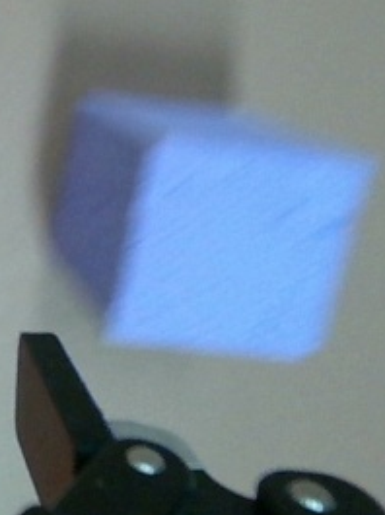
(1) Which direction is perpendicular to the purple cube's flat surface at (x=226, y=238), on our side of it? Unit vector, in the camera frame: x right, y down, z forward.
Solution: (0.41, 0.40, -0.82)
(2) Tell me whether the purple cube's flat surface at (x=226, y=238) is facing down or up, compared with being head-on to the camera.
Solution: down
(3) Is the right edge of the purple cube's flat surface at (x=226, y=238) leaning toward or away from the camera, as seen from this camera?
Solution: away
